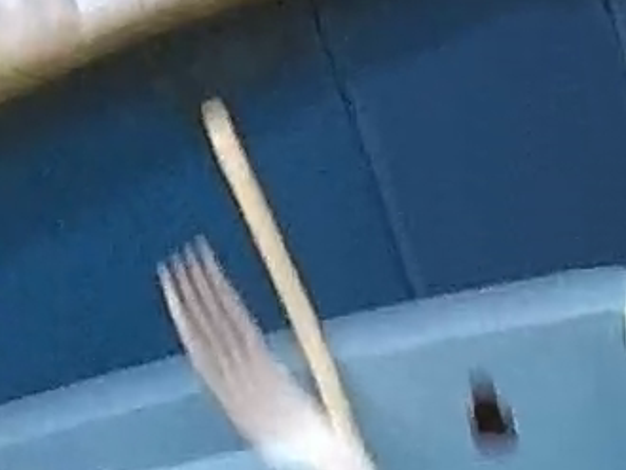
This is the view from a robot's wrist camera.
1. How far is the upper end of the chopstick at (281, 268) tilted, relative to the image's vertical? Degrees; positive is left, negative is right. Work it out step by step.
Ends: upper (208, 100); lower (353, 438)
Result: 23
